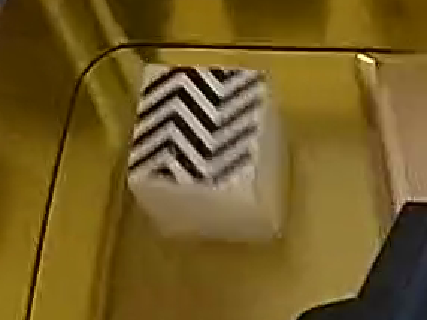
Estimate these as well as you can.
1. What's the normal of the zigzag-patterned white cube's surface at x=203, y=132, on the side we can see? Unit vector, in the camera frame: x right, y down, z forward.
x=-0.24, y=-0.41, z=-0.88
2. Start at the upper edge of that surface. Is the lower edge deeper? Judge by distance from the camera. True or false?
False.
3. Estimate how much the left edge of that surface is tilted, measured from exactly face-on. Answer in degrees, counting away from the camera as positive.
16
